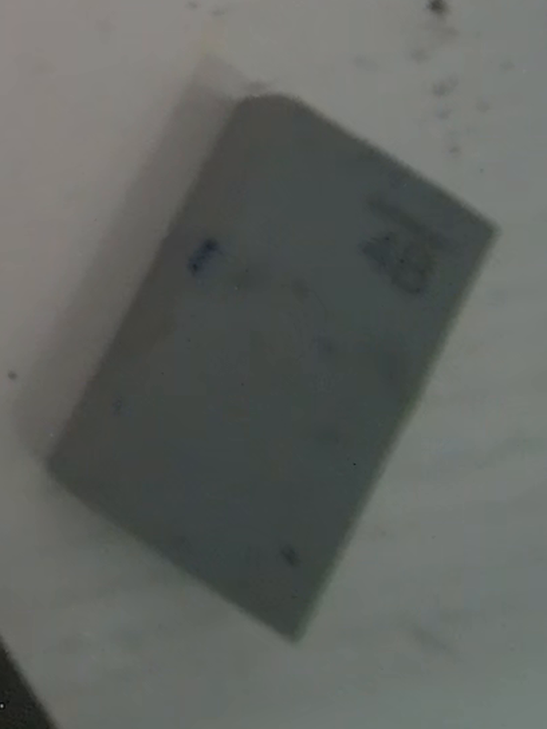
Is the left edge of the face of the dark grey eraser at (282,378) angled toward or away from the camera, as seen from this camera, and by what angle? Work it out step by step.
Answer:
Normal (right, down, forward): (0.48, 0.20, -0.86)
Result: 29 deg toward
